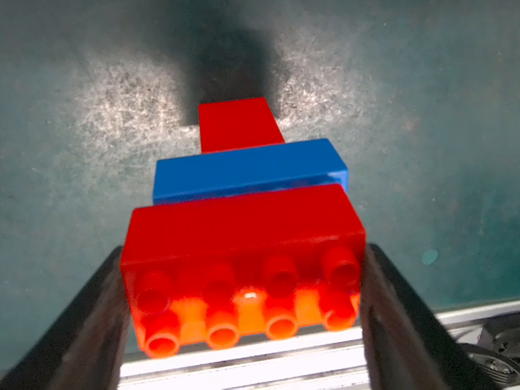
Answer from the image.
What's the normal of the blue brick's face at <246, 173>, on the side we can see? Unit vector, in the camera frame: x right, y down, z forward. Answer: [0.01, -0.69, -0.73]
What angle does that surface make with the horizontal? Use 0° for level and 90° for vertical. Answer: 83 degrees
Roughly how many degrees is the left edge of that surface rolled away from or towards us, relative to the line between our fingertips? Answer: away by 1 degree
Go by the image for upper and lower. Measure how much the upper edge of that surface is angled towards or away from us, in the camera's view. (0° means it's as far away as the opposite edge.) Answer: away by 47 degrees
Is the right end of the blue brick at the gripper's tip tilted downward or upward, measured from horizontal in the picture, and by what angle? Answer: up by 8 degrees
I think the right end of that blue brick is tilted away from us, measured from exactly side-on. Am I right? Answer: yes
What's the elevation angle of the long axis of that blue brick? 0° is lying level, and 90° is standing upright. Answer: 3 degrees
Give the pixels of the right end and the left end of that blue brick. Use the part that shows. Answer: <345, 157> and <152, 185>
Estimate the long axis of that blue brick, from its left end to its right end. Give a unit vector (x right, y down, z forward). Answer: [0.98, -0.14, 0.16]
